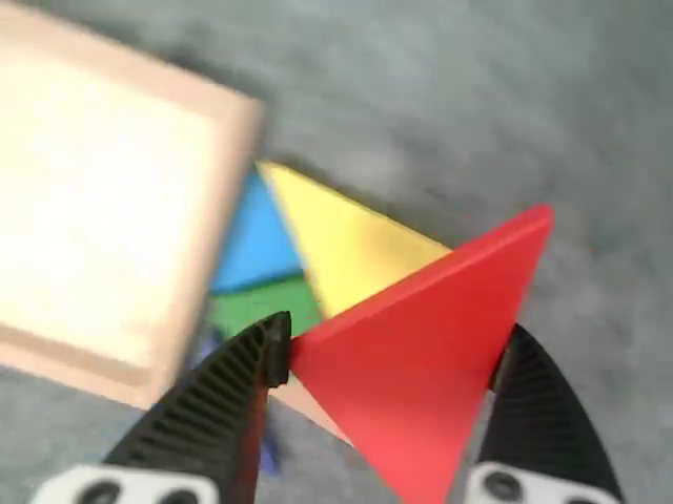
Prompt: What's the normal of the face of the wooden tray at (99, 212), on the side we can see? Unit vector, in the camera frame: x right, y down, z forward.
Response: (0.03, 0.33, -0.94)

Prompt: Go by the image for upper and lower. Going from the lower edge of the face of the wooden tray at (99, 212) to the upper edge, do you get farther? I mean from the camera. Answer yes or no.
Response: No

